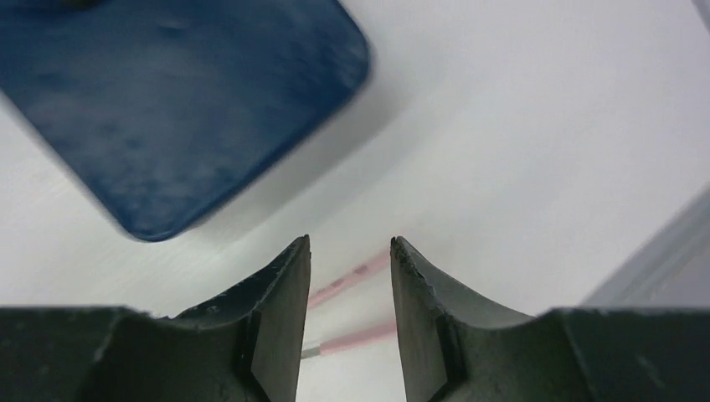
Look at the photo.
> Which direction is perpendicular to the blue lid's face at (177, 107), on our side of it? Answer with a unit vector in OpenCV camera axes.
[0.17, 0.05, -0.98]
